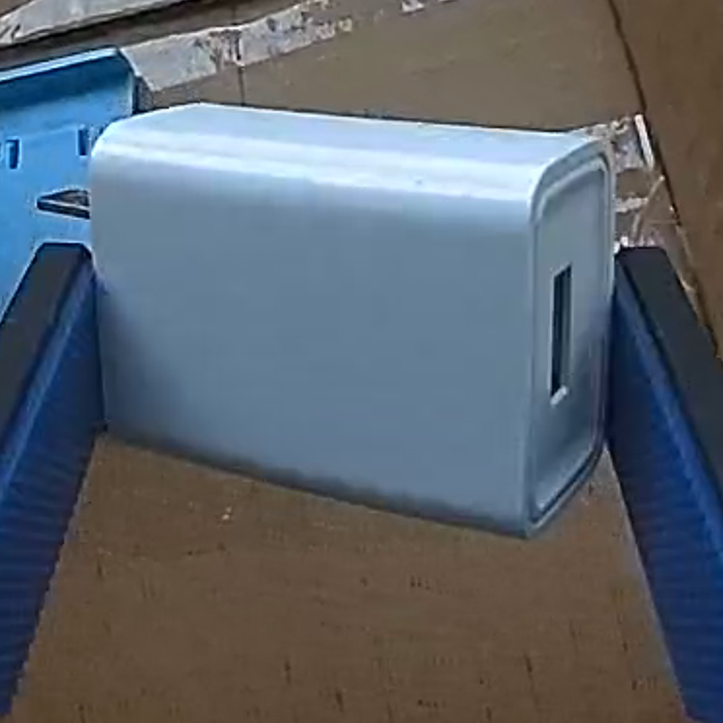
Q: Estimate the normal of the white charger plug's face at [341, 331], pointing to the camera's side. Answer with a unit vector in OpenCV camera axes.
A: (-0.39, 0.29, -0.87)
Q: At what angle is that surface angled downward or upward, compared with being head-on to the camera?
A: downward by 17°
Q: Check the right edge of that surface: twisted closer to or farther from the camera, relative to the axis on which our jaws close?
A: closer to the camera
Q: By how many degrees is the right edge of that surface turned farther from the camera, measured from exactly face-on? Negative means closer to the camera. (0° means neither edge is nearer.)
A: -25
